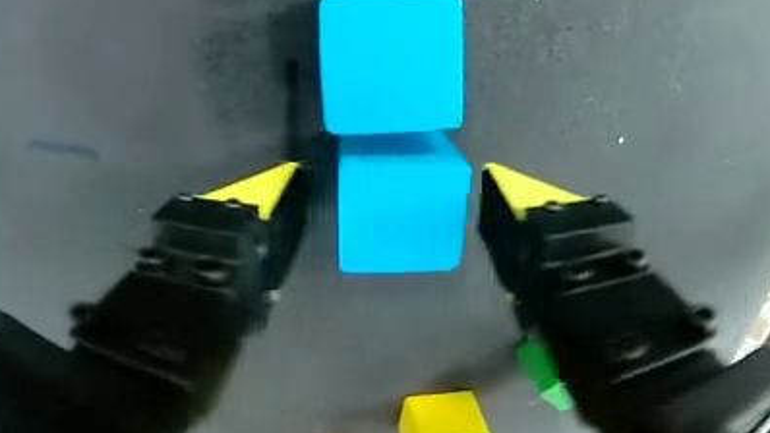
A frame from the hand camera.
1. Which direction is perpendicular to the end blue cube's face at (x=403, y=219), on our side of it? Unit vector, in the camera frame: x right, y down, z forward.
x=0.08, y=0.45, z=-0.89
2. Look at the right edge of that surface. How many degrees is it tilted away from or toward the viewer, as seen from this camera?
away from the viewer by 8°
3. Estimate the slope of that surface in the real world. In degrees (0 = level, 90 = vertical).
2°
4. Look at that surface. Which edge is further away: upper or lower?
the lower edge
